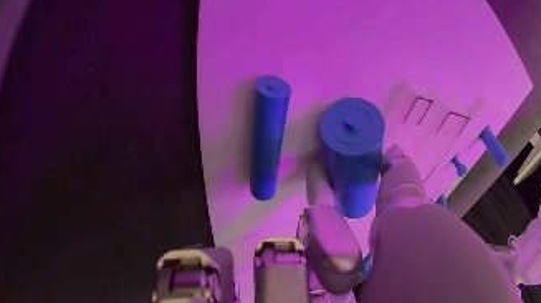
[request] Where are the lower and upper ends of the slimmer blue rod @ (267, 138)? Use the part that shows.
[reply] (262, 199) and (275, 76)
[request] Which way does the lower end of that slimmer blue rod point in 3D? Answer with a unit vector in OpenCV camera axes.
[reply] (-0.10, 0.76, 0.65)
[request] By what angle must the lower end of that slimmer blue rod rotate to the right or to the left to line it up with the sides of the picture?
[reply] turn it 6° to the right
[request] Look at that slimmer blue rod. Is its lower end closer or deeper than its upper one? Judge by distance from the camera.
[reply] deeper
